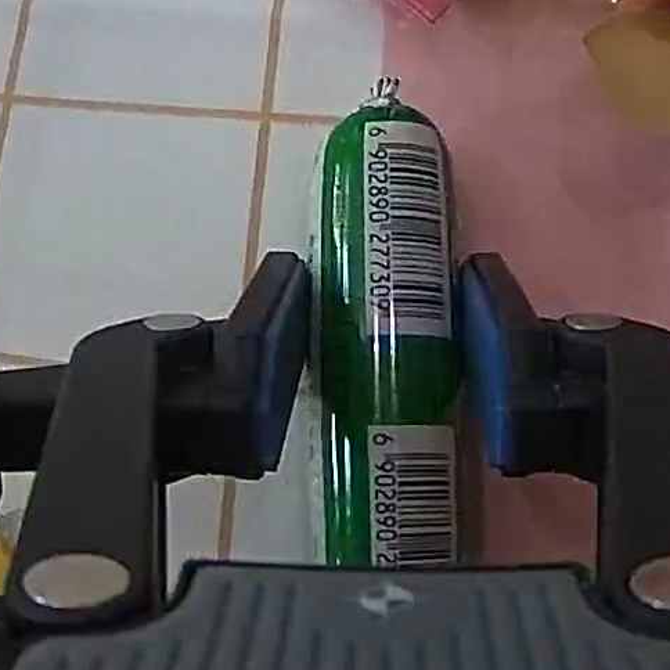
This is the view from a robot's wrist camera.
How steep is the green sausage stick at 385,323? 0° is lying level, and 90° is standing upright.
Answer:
1 degree
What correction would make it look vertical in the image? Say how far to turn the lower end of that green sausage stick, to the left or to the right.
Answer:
turn it 2 degrees left
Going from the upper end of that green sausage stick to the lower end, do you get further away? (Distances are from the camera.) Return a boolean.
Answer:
false
